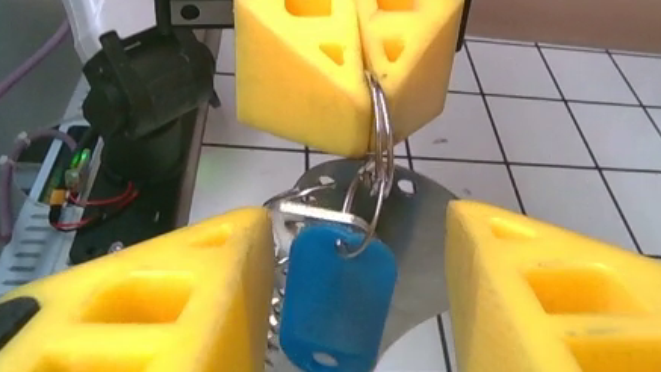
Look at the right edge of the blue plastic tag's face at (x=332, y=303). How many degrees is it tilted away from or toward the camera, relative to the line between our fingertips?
away by 1°
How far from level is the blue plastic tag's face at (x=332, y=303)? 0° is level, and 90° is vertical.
68°
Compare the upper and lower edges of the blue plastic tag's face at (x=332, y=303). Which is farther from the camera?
lower
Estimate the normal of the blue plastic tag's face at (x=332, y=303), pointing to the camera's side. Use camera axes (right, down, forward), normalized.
x=-0.02, y=0.48, z=-0.88
